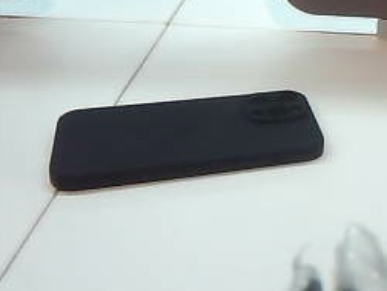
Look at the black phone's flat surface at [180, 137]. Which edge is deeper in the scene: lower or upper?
the upper edge
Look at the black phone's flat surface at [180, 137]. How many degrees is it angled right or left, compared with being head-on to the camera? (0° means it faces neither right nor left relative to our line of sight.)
8 degrees left
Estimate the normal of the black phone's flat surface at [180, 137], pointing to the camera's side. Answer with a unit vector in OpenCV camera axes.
(-0.07, -0.83, -0.55)
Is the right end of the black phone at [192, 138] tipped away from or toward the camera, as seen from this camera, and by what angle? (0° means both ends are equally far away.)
3 degrees away from the camera
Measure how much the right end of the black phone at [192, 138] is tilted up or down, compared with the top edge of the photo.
7 degrees up
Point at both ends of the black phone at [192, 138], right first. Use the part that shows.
[321, 122] and [48, 156]
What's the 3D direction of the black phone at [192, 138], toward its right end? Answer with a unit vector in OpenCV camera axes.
(0.99, -0.11, 0.04)
